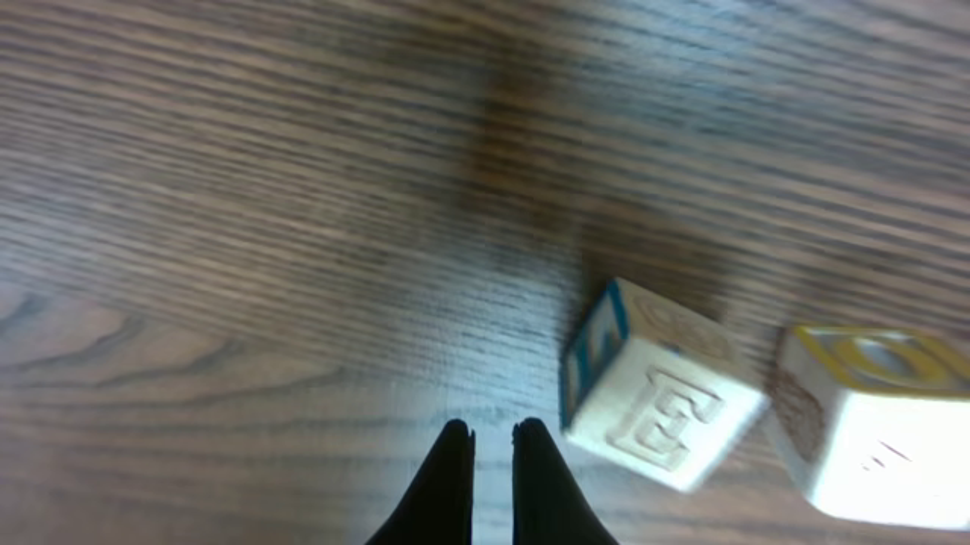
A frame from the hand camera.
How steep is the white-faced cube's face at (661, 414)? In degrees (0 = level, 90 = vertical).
5 deg

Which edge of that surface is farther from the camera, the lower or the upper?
lower

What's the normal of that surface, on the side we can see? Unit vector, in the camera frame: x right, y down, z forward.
[-0.15, 0.29, -0.95]

